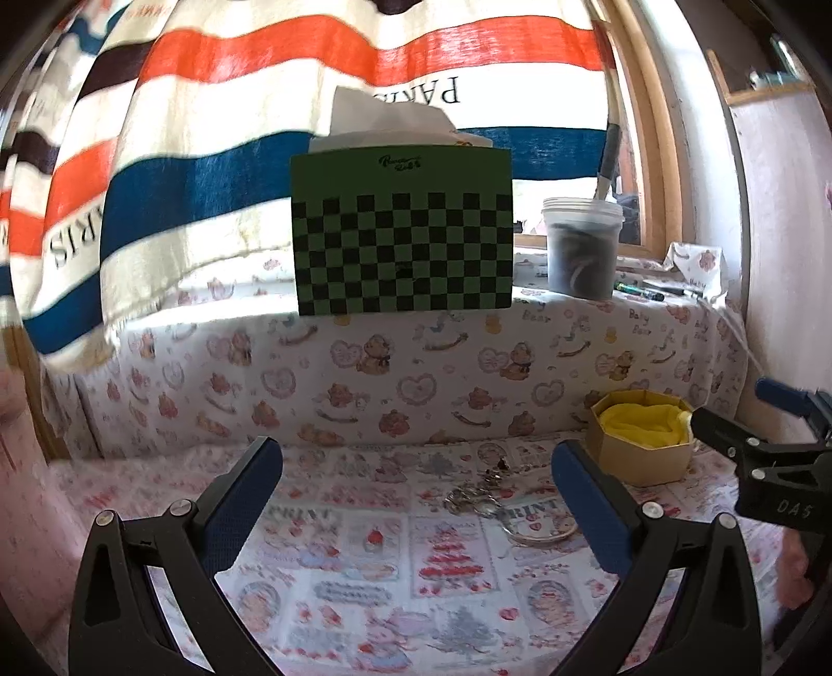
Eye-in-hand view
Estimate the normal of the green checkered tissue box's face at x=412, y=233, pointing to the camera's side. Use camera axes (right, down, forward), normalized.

x=0.06, y=0.33, z=-0.94

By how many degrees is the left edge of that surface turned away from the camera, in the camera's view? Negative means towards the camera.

-3

